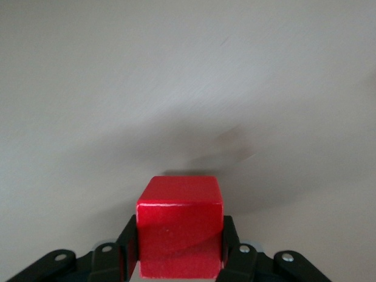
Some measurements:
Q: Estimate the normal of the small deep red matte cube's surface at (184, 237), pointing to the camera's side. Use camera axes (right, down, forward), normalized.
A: [-0.02, 0.12, -0.99]
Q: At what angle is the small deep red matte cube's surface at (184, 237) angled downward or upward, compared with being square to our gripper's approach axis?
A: 2° downward
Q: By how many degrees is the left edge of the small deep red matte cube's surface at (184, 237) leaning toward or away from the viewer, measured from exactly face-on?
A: 2° away from the viewer
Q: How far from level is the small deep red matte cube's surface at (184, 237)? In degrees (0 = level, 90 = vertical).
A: 2°
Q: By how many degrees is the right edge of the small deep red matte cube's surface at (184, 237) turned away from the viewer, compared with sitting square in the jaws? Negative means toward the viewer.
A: 1
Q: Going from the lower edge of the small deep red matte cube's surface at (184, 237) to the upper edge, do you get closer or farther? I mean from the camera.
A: Closer
